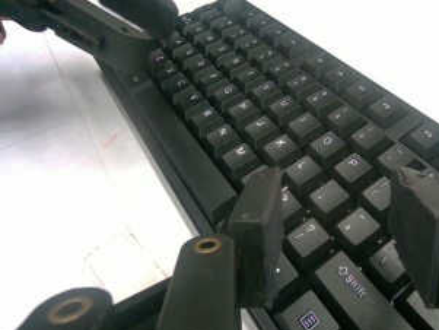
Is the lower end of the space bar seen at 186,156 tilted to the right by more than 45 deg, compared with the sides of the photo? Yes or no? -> no
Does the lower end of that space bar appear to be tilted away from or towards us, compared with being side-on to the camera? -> towards us
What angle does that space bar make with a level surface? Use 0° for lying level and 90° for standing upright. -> 0 deg
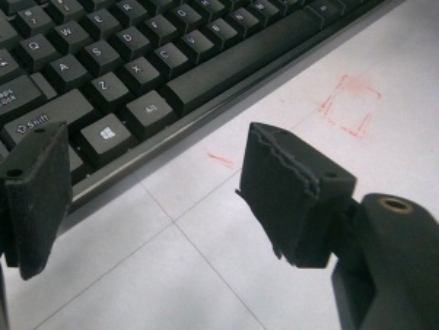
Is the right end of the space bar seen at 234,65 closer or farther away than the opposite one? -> farther away
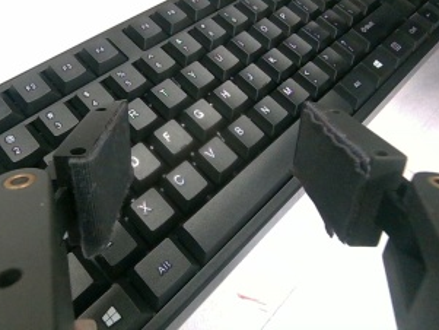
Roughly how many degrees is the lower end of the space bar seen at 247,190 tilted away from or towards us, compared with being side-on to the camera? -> towards us by 29 deg
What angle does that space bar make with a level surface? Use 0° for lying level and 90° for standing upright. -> 1 deg
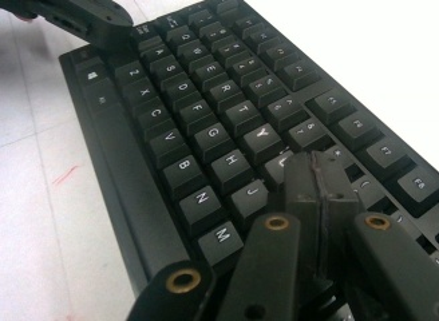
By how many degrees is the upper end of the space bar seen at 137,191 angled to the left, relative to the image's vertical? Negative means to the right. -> 22
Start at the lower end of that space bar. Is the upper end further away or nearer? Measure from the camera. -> further away
